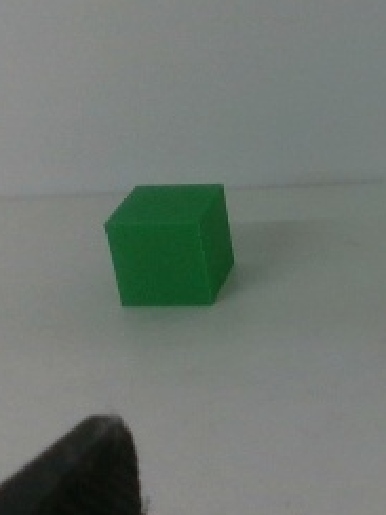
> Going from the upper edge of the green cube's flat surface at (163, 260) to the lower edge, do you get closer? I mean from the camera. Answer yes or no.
no
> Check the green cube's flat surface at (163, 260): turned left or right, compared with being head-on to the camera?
left
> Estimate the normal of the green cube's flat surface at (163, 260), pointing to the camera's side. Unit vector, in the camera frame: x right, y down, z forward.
[-0.24, 0.52, -0.82]
